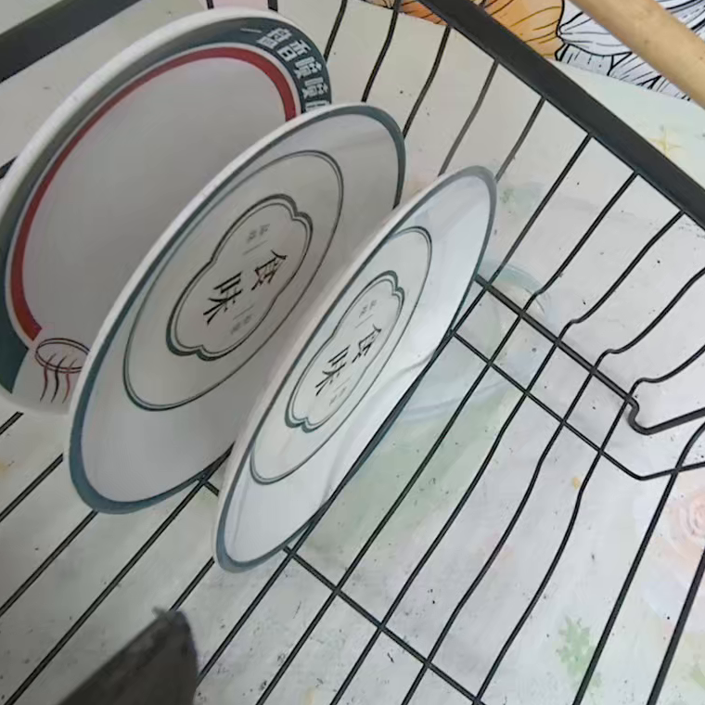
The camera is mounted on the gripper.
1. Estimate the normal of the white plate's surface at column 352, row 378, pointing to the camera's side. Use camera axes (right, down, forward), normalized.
x=0.77, y=0.51, z=-0.40
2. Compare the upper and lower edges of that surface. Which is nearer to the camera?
Upper
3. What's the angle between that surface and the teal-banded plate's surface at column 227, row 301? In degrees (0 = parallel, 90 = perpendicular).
8°
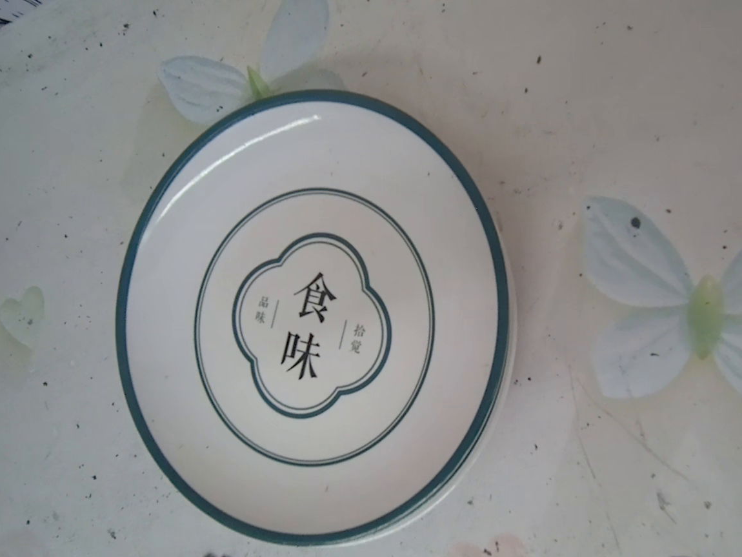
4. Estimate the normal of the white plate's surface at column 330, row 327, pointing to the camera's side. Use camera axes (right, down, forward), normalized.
x=-0.30, y=-0.16, z=-0.94
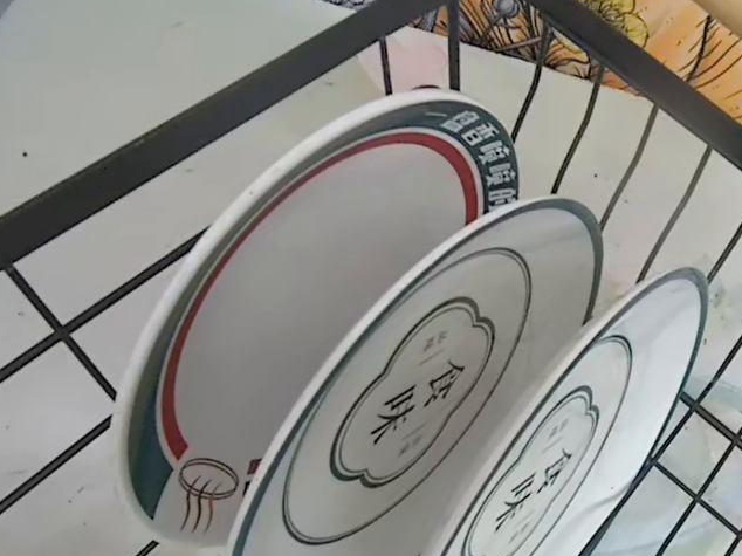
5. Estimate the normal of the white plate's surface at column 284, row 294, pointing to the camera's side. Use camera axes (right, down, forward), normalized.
x=0.69, y=0.54, z=-0.48
